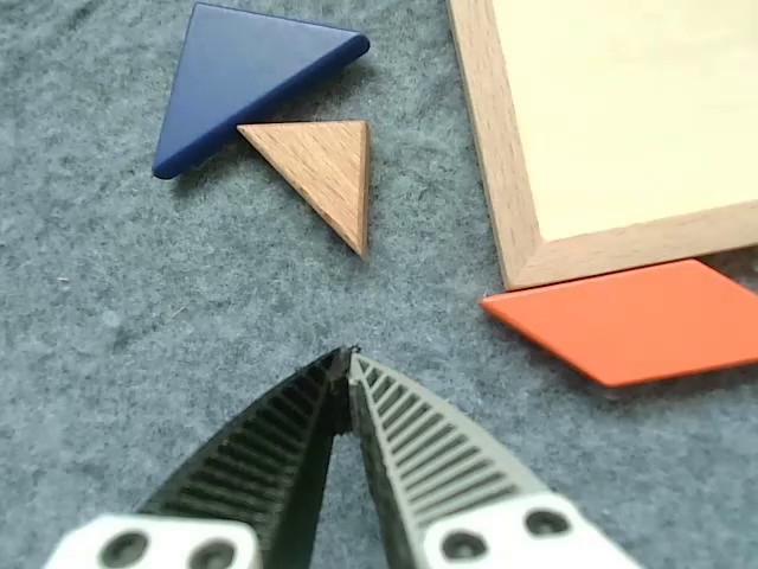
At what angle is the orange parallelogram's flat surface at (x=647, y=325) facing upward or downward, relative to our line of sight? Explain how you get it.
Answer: Normal (right, down, forward): (-0.15, -0.10, -0.98)
Result: up by 2 deg
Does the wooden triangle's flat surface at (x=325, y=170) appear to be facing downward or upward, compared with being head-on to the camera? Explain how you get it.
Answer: Normal (right, down, forward): (-0.14, -0.11, -0.98)
Result: up
